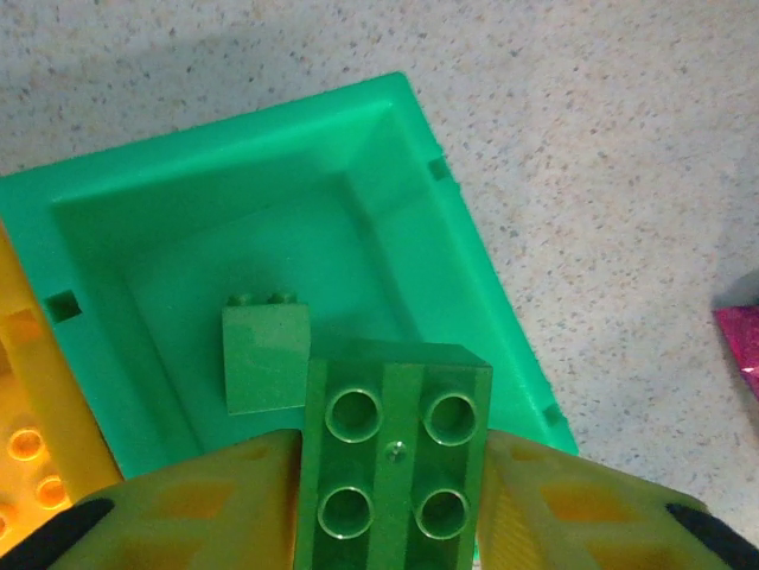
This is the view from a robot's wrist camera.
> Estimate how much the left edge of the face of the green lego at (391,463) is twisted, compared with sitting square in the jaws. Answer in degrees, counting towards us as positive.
8
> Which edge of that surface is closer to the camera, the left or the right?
left
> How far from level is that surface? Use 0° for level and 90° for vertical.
17°
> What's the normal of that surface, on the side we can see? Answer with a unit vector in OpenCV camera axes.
[0.11, 0.06, -0.99]
